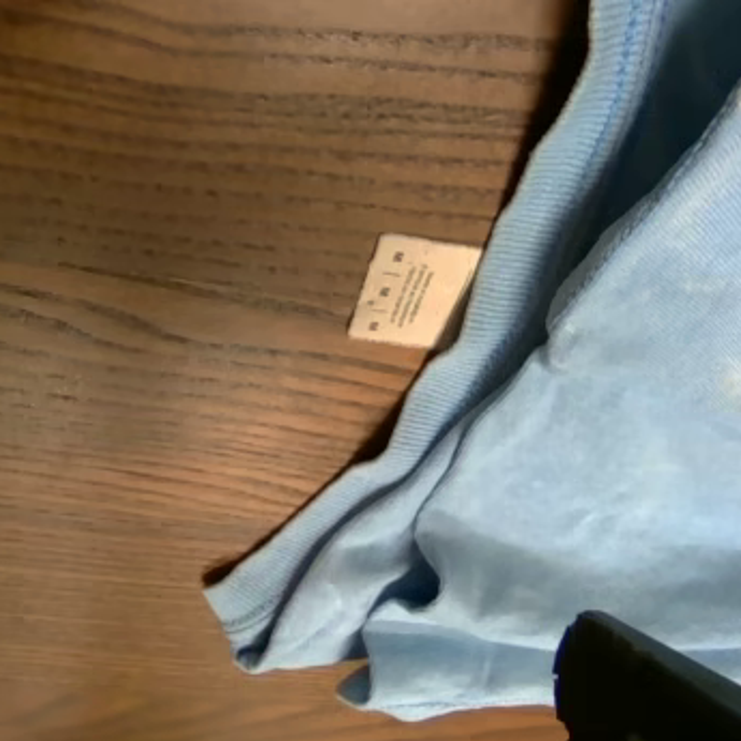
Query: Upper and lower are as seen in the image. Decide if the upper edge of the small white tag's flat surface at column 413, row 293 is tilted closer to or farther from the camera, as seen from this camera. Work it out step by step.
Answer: Normal (right, down, forward): x=0.27, y=0.57, z=-0.78
Result: Closer to the camera
